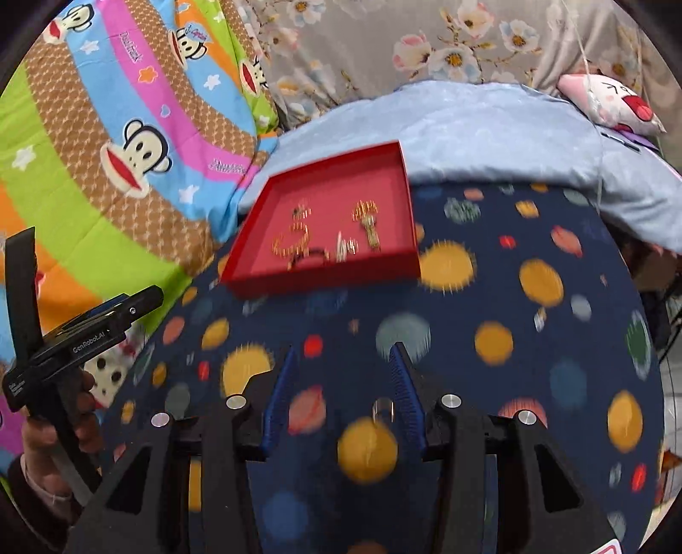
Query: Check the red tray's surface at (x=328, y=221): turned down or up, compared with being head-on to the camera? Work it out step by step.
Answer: Normal (right, down, forward): (-0.33, -0.59, -0.74)
Result: up
